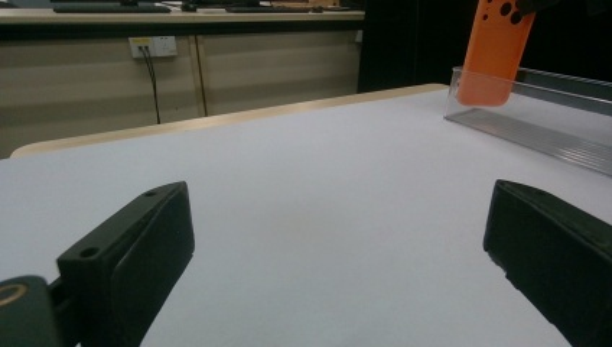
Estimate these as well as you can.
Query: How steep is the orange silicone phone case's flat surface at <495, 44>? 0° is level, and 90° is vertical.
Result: 85°
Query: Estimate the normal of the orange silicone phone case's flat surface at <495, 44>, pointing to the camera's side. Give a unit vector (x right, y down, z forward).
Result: (-0.28, 0.38, -0.88)
